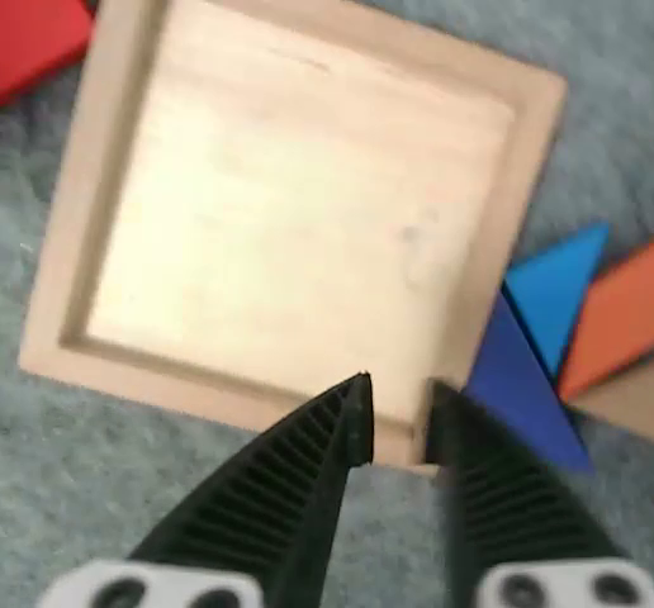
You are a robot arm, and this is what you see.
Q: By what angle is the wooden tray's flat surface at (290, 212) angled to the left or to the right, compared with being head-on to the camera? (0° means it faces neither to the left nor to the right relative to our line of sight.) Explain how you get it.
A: Normal (right, down, forward): x=-0.06, y=0.13, z=-0.99
Result: Left by 7 deg.
